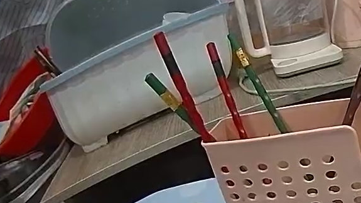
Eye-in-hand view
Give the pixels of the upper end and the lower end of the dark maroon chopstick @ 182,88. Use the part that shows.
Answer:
157,32 and 209,144
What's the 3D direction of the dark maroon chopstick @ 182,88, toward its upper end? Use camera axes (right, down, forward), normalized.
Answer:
(-0.47, -0.87, -0.13)
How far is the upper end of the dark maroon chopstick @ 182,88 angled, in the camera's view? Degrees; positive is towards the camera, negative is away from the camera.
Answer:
6
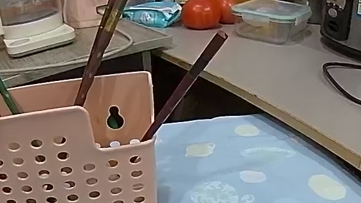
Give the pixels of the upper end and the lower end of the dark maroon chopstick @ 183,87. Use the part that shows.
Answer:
224,32 and 143,142
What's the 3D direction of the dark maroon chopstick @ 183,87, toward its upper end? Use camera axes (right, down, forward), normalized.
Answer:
(0.48, -0.65, -0.58)
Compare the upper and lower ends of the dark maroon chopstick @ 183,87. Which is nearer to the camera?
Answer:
The upper end
